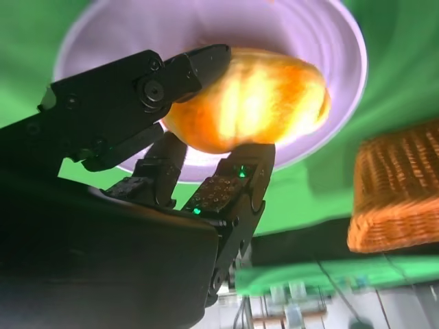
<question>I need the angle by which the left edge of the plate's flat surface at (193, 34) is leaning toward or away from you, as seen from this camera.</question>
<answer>Toward by 3 degrees</answer>
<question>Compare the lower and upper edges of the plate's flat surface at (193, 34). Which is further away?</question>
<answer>Lower</answer>
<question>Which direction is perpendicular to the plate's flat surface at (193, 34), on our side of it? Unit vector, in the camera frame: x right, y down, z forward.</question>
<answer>x=0.11, y=0.85, z=-0.52</answer>
